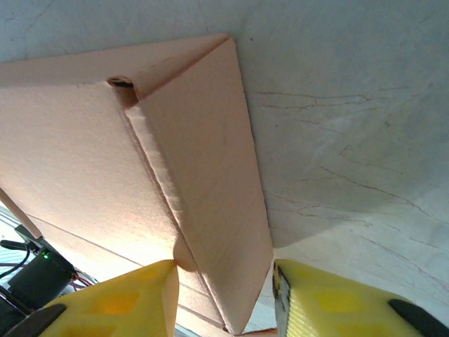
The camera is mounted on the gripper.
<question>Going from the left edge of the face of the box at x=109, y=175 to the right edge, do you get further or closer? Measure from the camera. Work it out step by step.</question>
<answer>Normal (right, down, forward): [-0.47, 0.60, -0.65]
Result: closer</answer>
